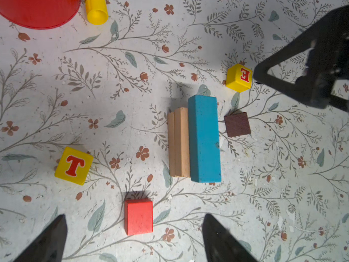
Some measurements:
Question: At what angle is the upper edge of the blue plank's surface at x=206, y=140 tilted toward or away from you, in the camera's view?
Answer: Away from me by 7°.

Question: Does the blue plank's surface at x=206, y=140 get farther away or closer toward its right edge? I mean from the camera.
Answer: Farther away.

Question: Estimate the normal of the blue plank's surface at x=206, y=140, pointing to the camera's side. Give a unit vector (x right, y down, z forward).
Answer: [0.48, -0.13, -0.86]

